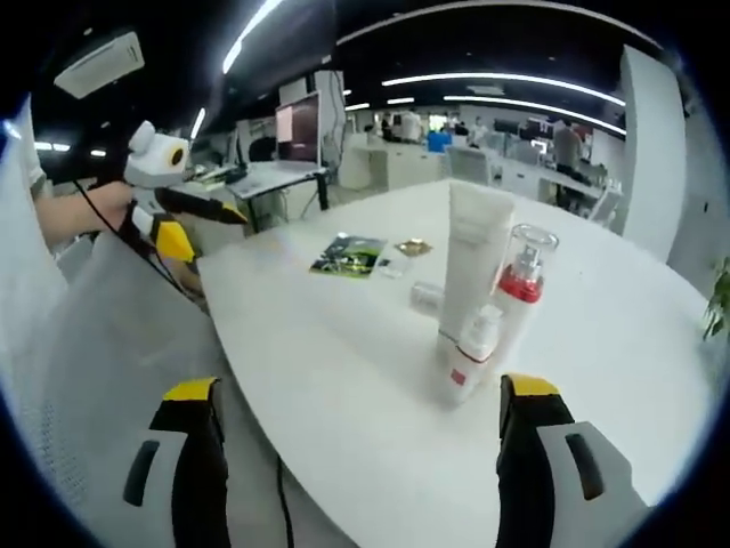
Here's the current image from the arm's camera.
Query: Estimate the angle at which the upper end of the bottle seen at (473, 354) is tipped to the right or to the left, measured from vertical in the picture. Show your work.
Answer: Ends: upper (489, 305); lower (453, 402)
Result: to the right by 21°
